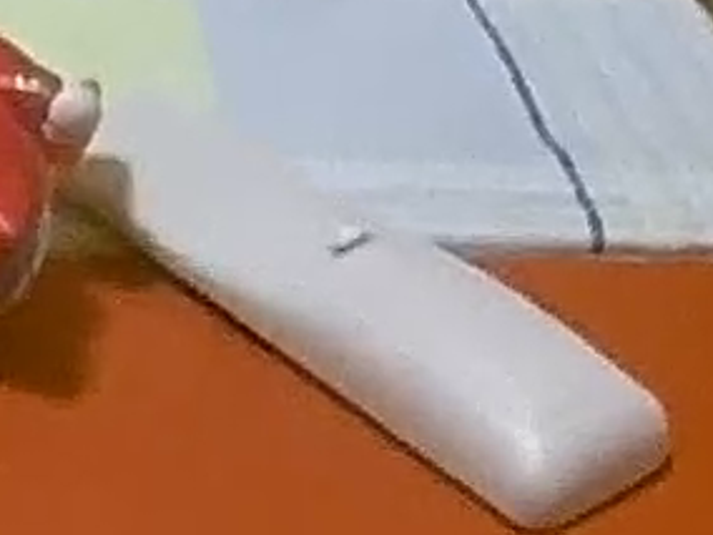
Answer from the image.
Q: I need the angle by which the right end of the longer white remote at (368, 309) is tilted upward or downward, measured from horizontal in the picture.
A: Downward by 33°
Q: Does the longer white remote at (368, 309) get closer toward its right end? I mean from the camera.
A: Yep
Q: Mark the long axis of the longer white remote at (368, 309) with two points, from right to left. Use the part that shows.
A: (641, 496) and (88, 131)
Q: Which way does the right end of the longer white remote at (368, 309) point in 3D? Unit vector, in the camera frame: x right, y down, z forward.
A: x=0.69, y=0.43, z=-0.59
